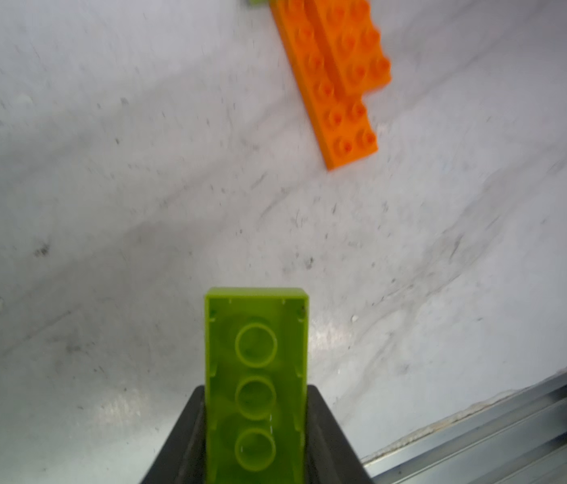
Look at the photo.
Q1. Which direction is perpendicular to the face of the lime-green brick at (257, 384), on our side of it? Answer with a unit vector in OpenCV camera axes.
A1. (0.12, -0.09, -0.99)

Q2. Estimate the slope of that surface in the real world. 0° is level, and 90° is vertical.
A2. 13 deg

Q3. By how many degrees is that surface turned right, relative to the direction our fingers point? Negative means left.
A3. -2

